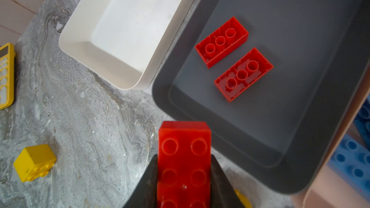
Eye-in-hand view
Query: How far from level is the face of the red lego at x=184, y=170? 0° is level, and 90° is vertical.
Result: 13 deg
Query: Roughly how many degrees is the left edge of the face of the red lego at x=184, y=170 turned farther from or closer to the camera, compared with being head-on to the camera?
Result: Farther from the camera by 1 deg
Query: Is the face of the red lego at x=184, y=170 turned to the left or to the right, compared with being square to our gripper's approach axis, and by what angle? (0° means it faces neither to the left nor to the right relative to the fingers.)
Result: To the left by 2 deg
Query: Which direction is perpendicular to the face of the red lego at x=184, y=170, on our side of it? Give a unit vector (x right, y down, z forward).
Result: [-0.01, -0.01, -1.00]
